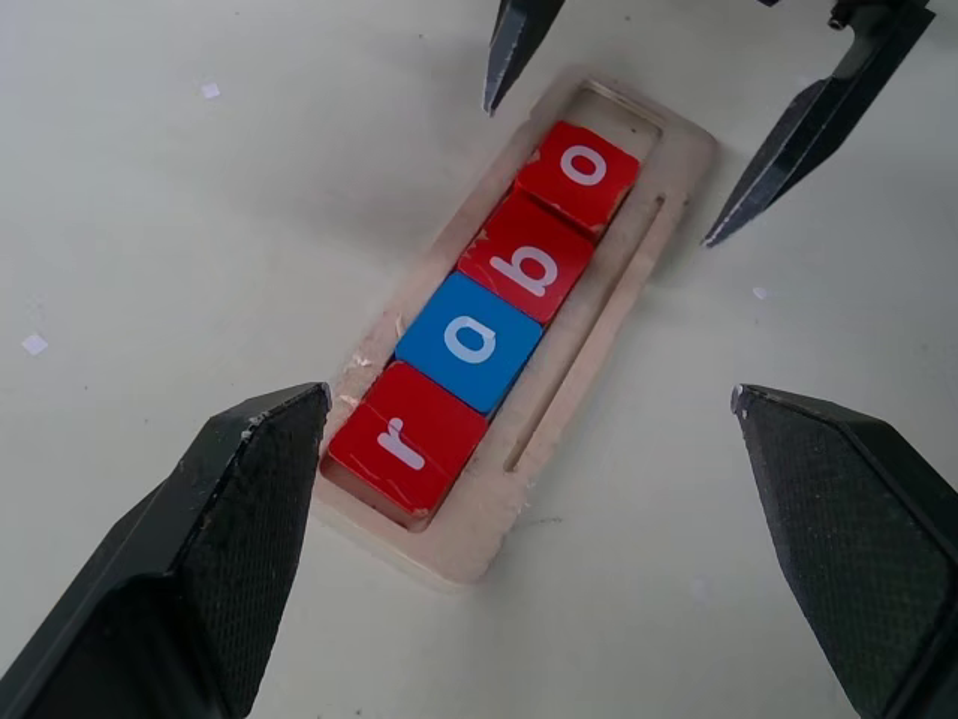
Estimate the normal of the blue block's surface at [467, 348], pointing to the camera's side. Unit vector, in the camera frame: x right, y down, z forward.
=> (0.14, -0.31, -0.94)
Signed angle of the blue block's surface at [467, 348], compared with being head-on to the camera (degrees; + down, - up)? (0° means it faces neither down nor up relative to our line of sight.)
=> -19
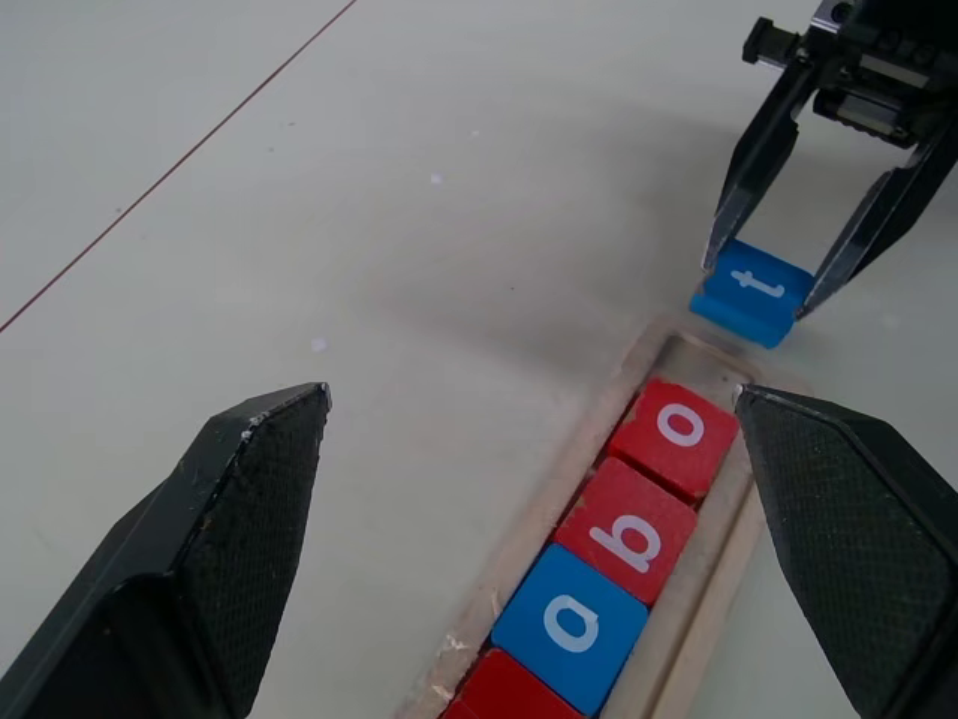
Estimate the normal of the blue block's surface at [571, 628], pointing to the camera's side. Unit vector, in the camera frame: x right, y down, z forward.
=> (0.06, -0.53, -0.85)
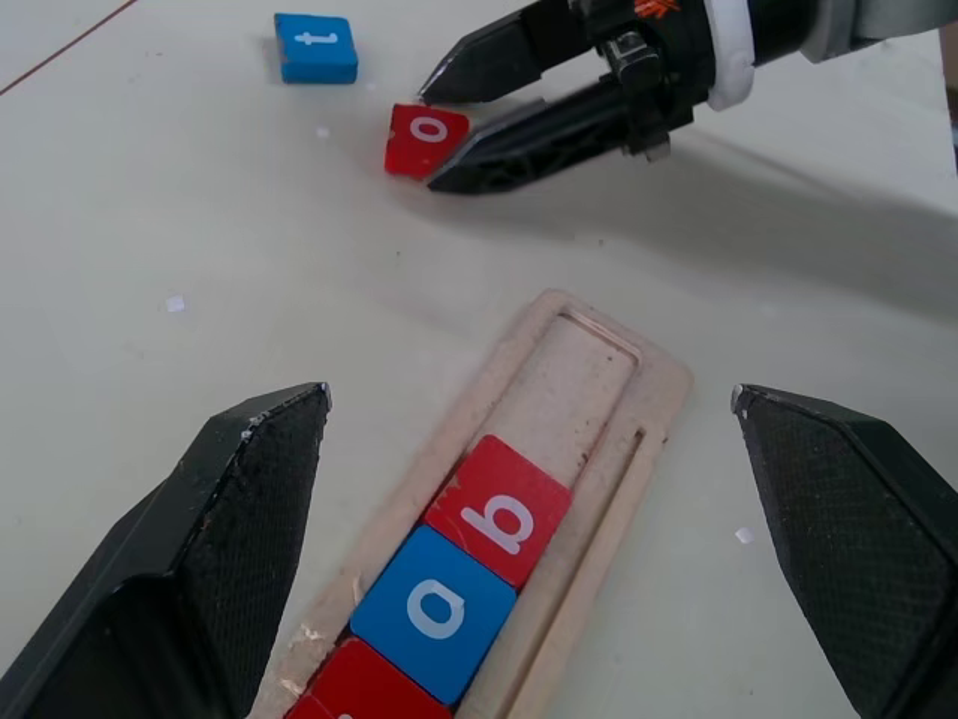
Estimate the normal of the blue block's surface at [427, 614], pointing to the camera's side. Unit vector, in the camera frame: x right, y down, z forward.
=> (0.21, -0.49, -0.85)
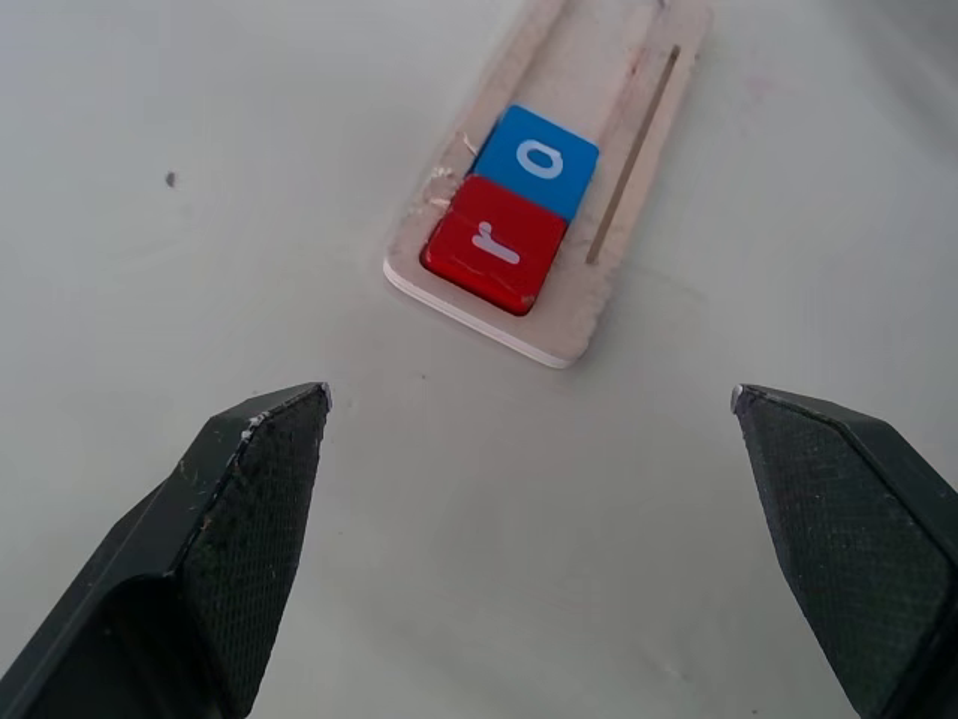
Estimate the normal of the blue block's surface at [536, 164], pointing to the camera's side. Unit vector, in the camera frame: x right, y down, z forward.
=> (0.25, -0.35, -0.90)
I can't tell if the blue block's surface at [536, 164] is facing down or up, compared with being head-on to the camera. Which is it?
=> Up.
